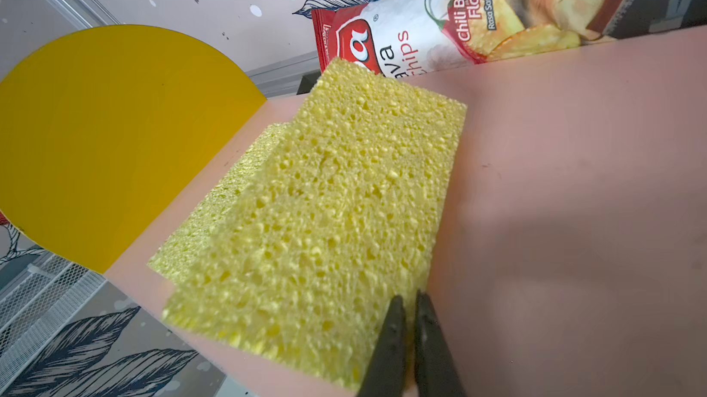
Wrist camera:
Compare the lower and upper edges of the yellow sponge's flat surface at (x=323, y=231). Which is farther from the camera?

Upper

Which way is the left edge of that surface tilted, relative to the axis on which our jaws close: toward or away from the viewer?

Toward

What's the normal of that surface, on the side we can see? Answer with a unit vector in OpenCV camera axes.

x=0.13, y=-0.45, z=-0.89

